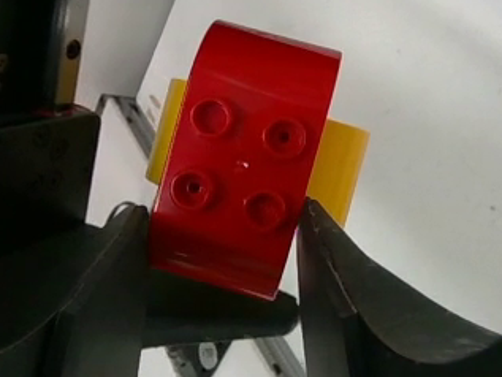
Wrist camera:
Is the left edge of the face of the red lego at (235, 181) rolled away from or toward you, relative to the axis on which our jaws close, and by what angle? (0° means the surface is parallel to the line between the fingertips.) away by 3 degrees
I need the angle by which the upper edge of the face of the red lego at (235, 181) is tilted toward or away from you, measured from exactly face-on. toward by 7 degrees
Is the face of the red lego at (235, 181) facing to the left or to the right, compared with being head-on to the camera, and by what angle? left by 4 degrees
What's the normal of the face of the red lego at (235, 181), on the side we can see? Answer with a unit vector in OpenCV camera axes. (-0.05, 0.13, -0.99)
